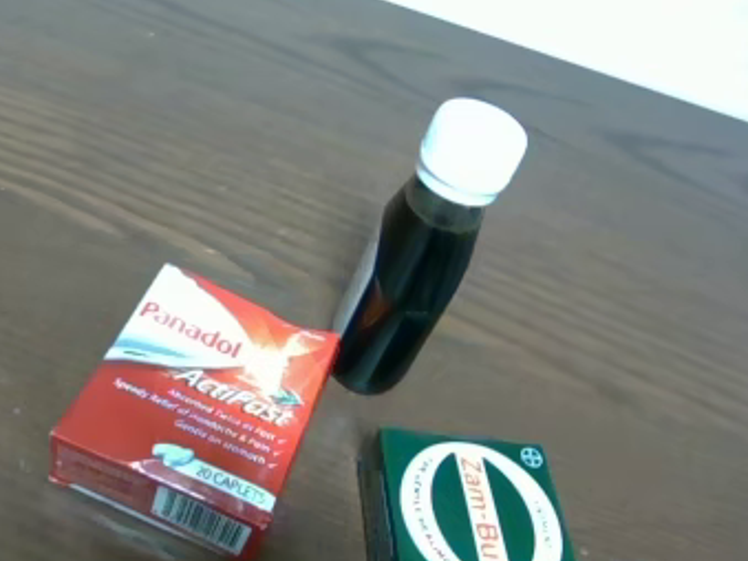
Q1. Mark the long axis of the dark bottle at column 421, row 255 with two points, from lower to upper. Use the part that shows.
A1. column 348, row 388 and column 500, row 109

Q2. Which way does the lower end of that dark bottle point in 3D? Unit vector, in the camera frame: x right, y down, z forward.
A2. [-0.39, 0.77, 0.50]

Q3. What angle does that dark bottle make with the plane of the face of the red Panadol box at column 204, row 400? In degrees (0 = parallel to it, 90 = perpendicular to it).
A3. 80°

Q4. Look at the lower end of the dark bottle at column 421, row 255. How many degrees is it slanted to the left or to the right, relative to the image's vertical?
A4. 29° to the left

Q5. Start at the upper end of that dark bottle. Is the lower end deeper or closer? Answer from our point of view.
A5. deeper

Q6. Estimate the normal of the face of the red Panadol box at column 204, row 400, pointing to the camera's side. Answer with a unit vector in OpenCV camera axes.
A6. [0.33, -0.69, -0.64]

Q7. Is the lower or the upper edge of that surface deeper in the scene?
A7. the upper edge

